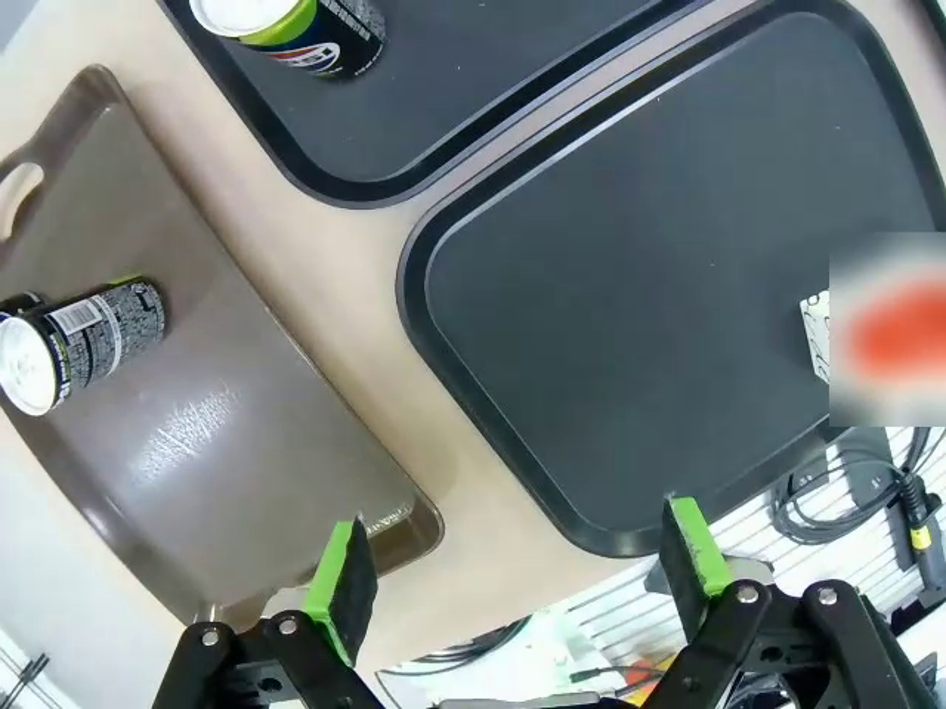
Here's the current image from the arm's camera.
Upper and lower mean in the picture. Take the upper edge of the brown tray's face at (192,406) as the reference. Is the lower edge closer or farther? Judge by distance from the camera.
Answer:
farther
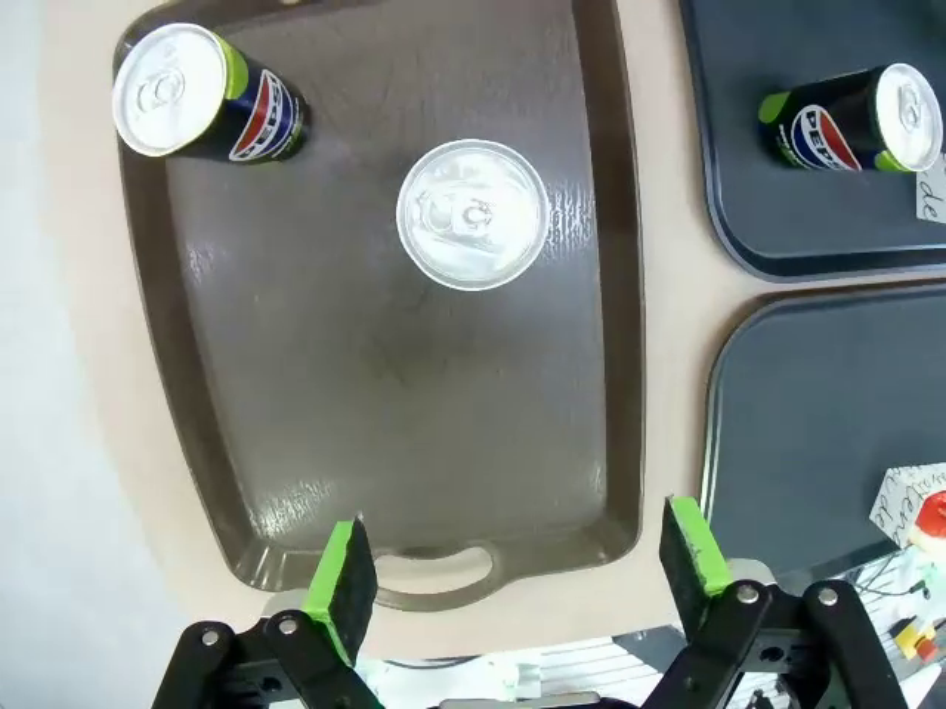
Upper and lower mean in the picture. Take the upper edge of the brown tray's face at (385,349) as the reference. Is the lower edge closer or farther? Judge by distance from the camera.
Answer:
farther
